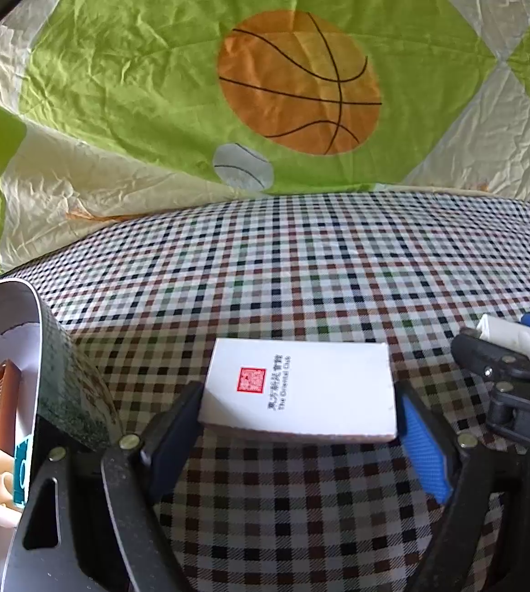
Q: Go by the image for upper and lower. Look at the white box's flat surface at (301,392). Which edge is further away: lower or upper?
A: upper
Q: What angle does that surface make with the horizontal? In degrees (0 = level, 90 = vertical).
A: 5°
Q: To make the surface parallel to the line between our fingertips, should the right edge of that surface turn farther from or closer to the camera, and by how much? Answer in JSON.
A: {"turn": "farther", "degrees": 6}
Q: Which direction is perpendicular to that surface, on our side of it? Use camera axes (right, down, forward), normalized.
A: [-0.17, -0.66, -0.73]
